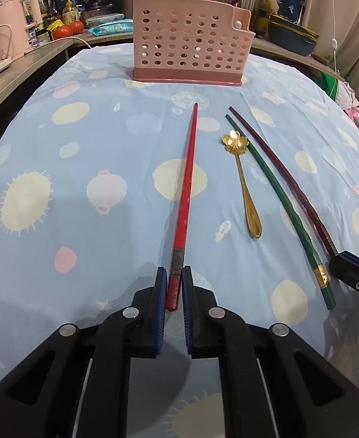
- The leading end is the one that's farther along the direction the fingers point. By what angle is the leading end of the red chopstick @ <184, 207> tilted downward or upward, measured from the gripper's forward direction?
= Upward by 44 degrees.
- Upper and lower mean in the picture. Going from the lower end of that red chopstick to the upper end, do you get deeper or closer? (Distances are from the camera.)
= Deeper.
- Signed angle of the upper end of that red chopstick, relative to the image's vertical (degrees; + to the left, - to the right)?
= -7
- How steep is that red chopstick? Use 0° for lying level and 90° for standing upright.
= 2 degrees.
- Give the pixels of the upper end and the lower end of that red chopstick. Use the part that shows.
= <196, 103> and <170, 311>
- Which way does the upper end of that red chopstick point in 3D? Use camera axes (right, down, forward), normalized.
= [0.12, -0.85, 0.51]
